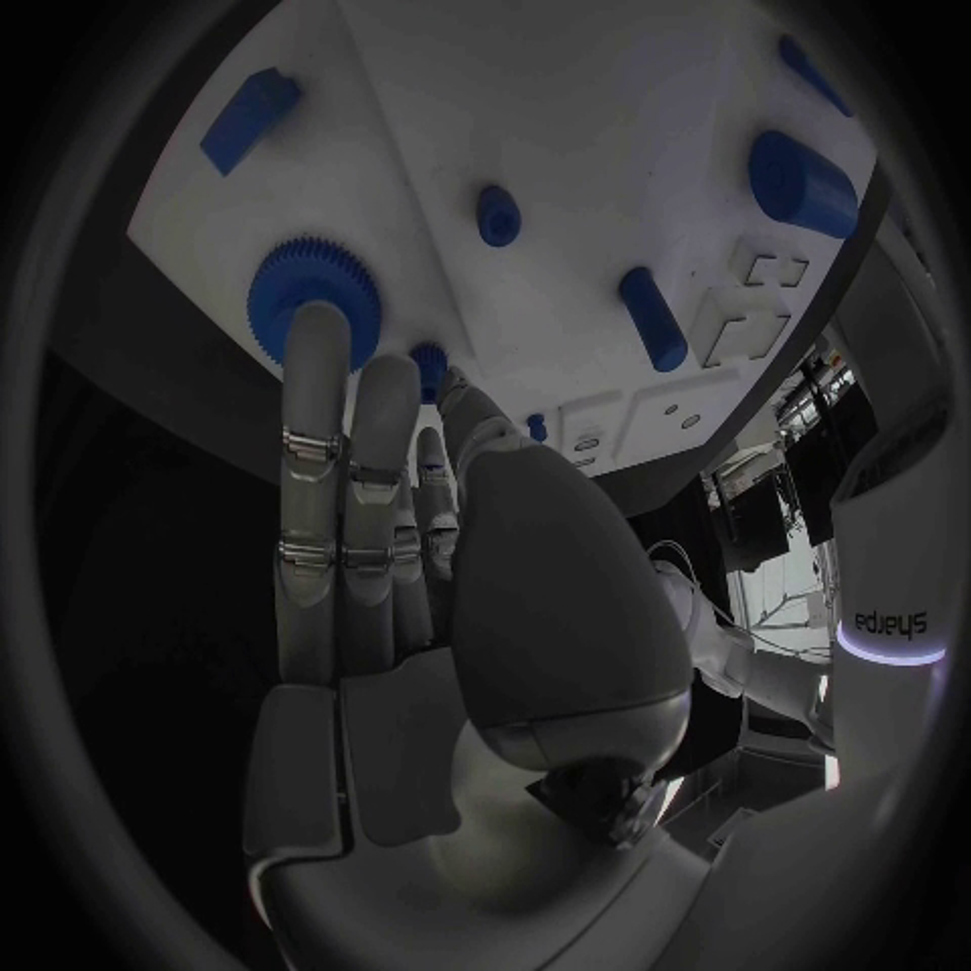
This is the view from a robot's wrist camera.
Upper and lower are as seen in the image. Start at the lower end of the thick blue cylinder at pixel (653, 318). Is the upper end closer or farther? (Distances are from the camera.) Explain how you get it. Ends: upper (629, 271); lower (675, 368)
Axis, lower to upper (right, down, forward): (-0.17, -0.94, 0.29)
Result: Farther.
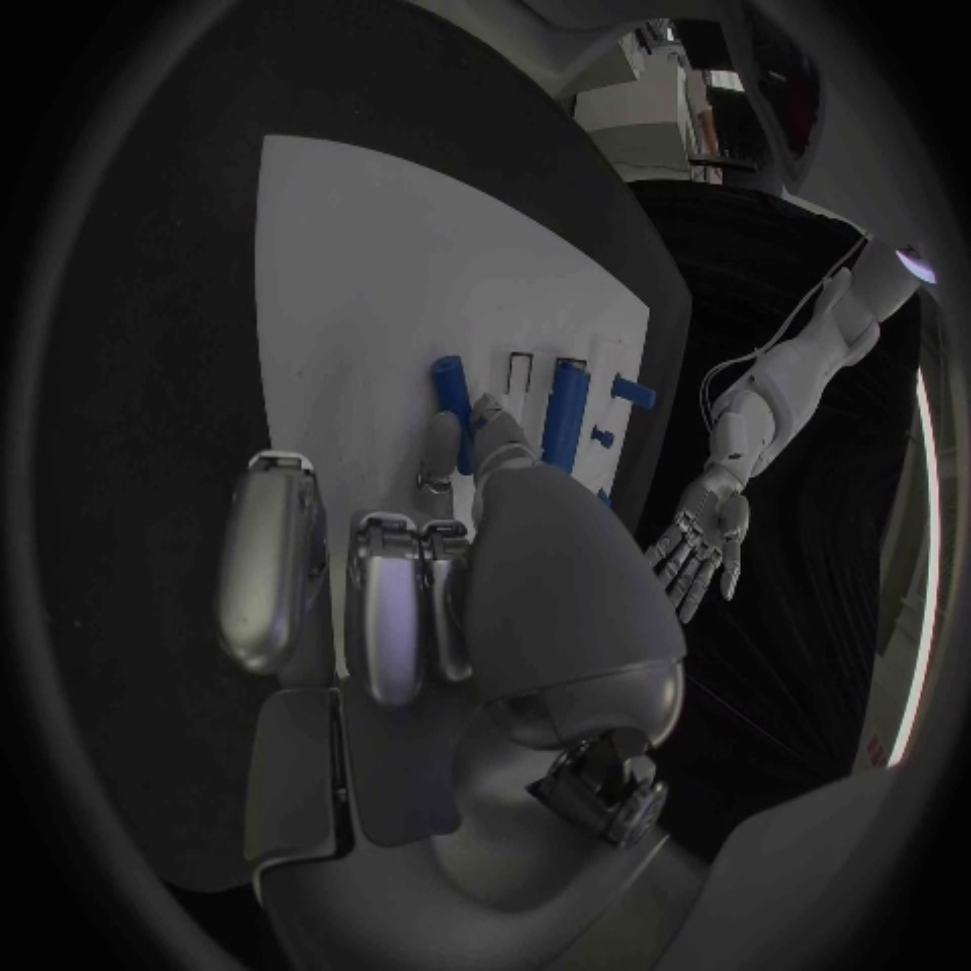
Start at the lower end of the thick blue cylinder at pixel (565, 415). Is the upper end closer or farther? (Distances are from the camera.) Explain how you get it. Ends: upper (575, 363); lower (554, 466)
Axis, lower to upper (right, down, forward): (0.17, -0.89, -0.42)
Result: Closer.
